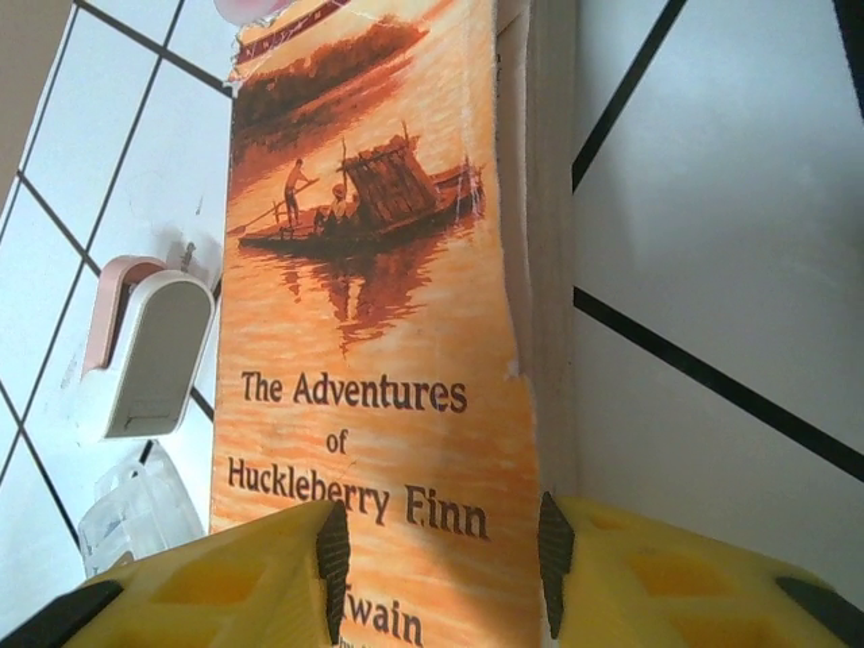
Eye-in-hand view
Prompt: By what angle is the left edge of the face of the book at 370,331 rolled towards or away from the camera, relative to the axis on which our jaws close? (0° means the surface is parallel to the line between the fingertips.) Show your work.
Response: Normal (right, down, forward): (-0.55, -0.08, -0.83)
Line between the fingertips: (1.00, -0.02, -0.01)
Result: Away by 33 degrees.

